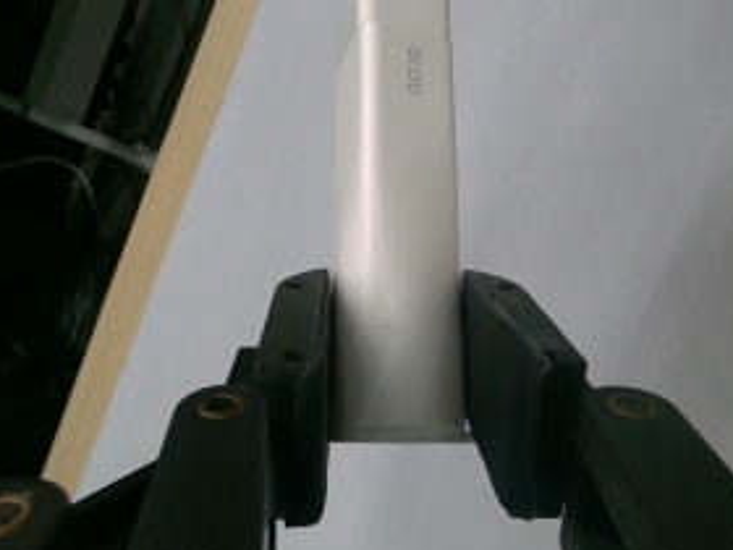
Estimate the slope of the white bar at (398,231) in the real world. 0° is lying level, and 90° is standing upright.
1 degree
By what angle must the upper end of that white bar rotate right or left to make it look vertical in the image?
turn it right by 1 degree
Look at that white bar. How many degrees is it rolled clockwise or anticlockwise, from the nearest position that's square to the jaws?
0 degrees
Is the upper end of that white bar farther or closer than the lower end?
farther
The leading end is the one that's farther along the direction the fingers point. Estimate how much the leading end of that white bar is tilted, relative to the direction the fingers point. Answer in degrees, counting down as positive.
-62
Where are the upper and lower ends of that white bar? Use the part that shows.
(395,0) and (400,441)
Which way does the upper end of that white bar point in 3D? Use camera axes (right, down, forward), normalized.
[0.00, -0.97, 0.25]
